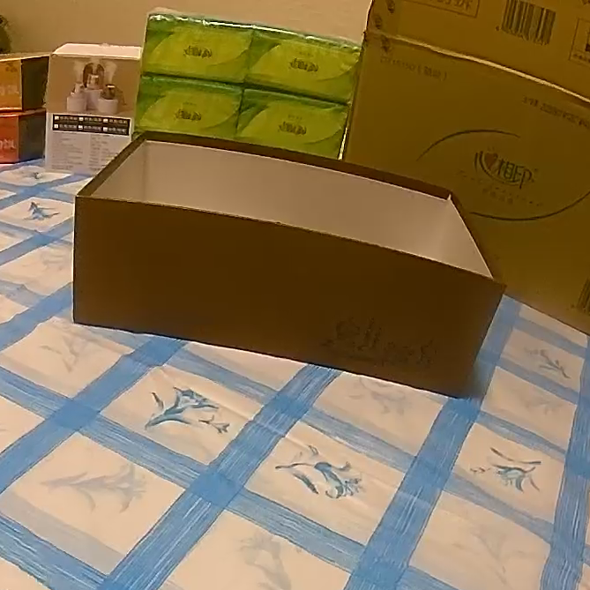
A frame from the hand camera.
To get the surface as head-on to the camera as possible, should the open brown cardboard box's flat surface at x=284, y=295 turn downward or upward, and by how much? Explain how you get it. Normal (right, down, forward): x=-0.04, y=0.44, z=-0.90
Result: Turn it 26 degrees upward
